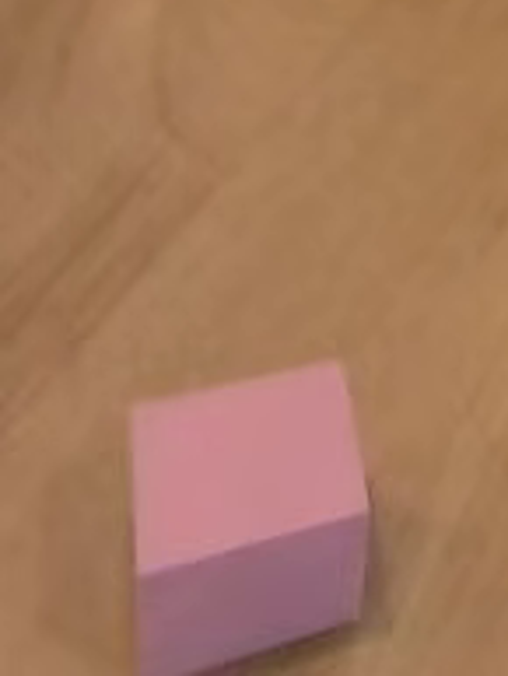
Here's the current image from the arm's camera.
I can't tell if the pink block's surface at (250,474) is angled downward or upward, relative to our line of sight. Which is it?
Upward
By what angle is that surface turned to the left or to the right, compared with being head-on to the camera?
2° to the left
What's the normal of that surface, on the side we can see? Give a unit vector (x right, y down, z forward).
x=-0.03, y=-0.64, z=-0.77
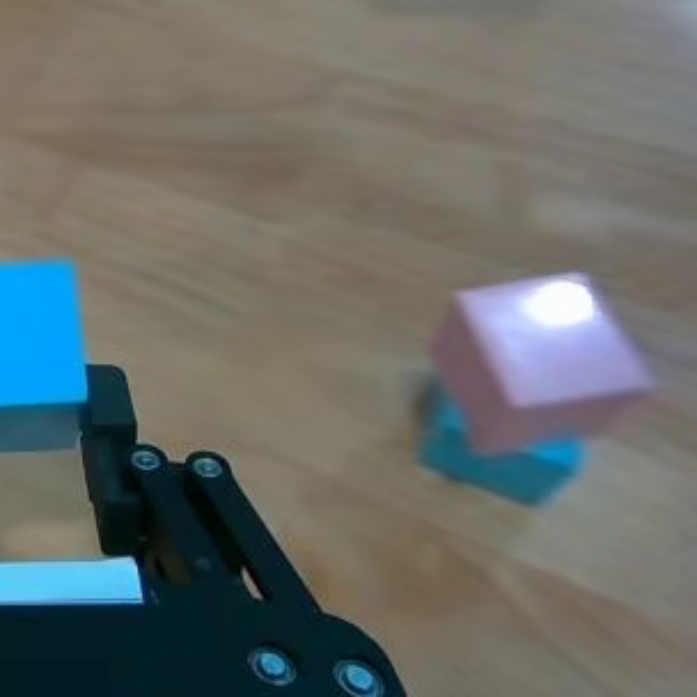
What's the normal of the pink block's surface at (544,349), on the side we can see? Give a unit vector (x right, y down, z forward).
x=0.18, y=-0.43, z=-0.88
